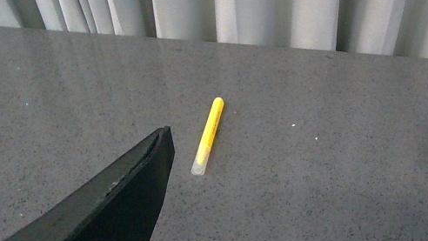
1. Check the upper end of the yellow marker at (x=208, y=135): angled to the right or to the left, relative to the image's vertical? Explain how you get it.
Ends: upper (x=220, y=97); lower (x=196, y=175)
Result: To the right.
